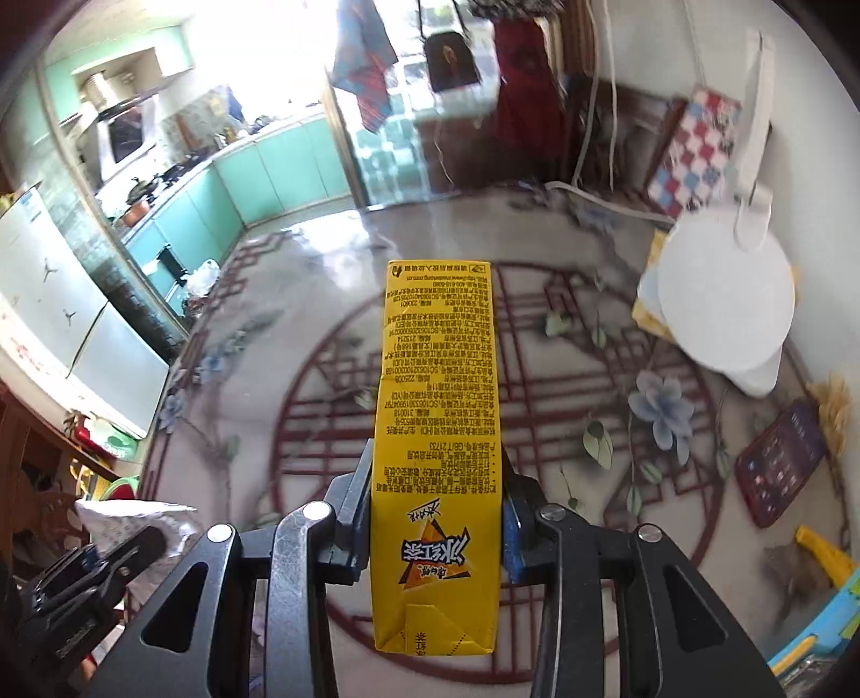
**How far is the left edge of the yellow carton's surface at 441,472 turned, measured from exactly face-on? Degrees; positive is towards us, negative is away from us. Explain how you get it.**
Normal (right, down, forward): x=-0.07, y=-0.41, z=-0.91
Result: -2

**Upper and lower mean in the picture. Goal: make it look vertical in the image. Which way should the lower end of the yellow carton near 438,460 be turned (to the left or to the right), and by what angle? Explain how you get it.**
Ends: lower 432,656; upper 441,259
Result: Turn it right by 1°

